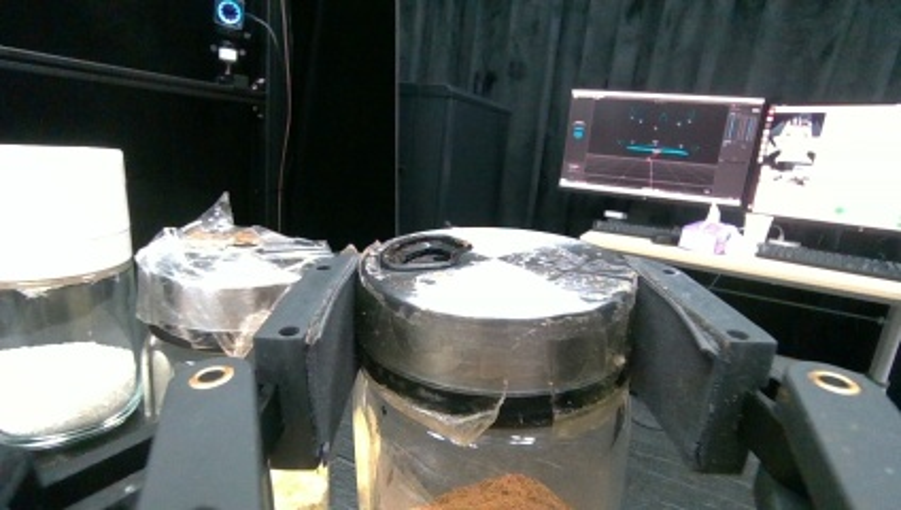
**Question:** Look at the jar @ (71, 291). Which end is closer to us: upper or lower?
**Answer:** The upper end.

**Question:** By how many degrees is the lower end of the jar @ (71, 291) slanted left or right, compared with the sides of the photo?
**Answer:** 0°.

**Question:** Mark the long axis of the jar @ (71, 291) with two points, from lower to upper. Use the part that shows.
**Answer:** (72, 442) and (70, 144)

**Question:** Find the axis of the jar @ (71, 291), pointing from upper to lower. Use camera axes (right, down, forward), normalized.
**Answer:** (-0.17, 0.96, 0.21)

